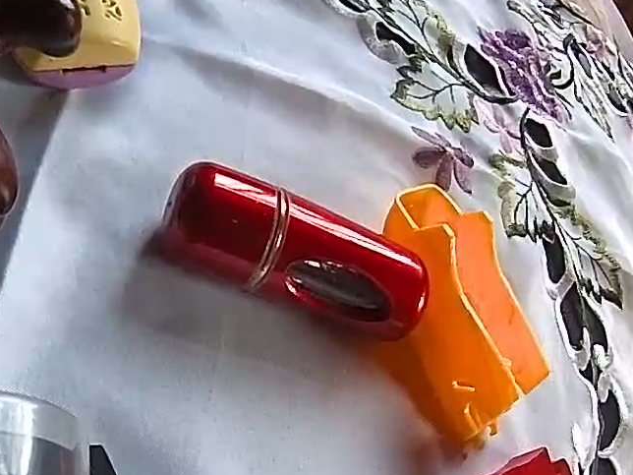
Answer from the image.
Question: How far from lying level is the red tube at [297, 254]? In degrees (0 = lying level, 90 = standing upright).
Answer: 1°

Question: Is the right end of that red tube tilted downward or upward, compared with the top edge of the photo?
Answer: down

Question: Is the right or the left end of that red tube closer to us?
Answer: left

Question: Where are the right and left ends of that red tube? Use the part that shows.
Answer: [422, 312] and [168, 201]

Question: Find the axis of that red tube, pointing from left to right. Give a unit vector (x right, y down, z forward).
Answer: (0.86, 0.35, 0.36)

